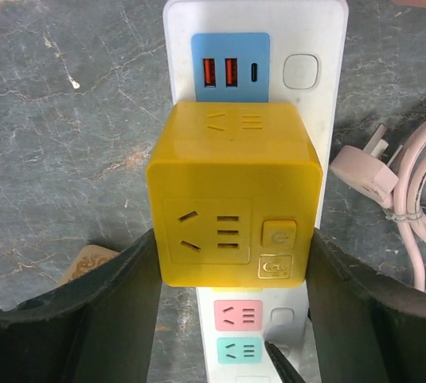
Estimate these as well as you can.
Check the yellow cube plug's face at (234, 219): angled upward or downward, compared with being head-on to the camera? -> Downward
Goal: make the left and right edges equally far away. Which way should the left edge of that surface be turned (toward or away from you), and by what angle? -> Turn it 1 degree toward me
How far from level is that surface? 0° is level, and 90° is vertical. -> 4 degrees
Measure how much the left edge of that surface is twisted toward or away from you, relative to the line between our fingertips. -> 0 degrees
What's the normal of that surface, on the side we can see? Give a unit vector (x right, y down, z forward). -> x=-0.06, y=0.51, z=-0.86
